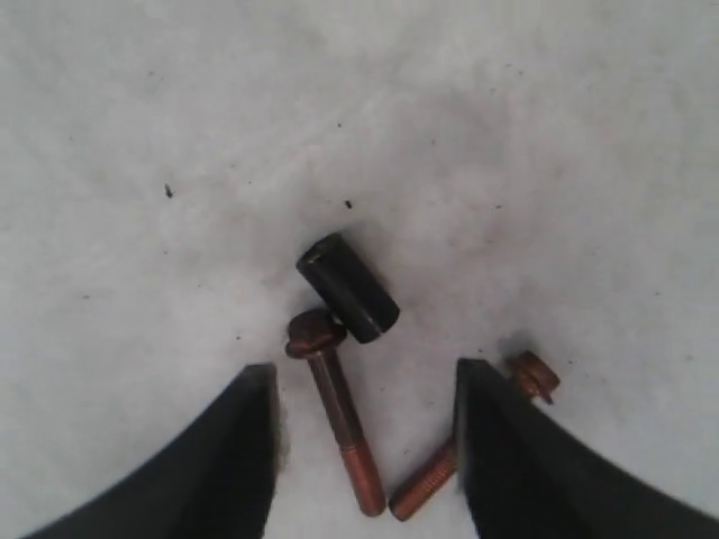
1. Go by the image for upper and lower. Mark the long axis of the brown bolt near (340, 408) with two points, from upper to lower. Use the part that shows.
(305, 312) and (377, 515)
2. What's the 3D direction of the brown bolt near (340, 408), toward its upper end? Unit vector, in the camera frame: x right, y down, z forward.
[-0.30, -0.91, -0.28]
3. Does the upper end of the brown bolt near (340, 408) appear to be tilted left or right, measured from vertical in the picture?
Left.
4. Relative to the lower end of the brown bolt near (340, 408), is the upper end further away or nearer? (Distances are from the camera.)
Nearer.
